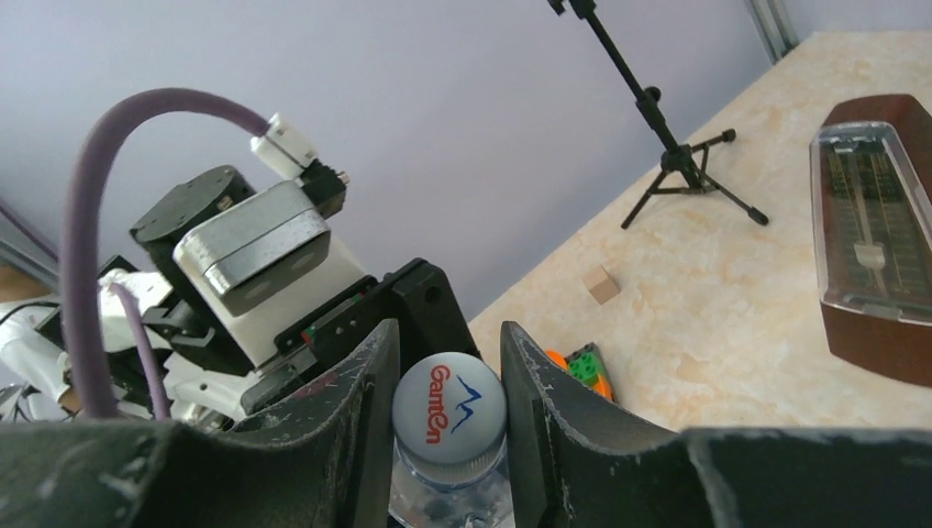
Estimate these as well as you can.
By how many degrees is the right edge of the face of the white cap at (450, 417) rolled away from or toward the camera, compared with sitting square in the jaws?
0°

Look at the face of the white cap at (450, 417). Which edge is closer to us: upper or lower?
lower

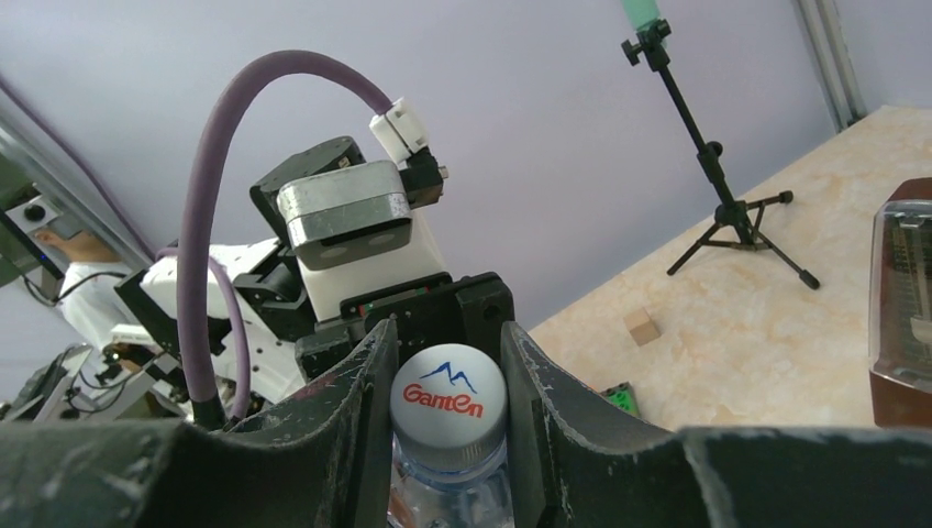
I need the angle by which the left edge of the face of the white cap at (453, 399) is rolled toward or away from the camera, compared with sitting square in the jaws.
4° away

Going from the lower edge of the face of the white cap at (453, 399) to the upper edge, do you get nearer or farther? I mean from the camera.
farther

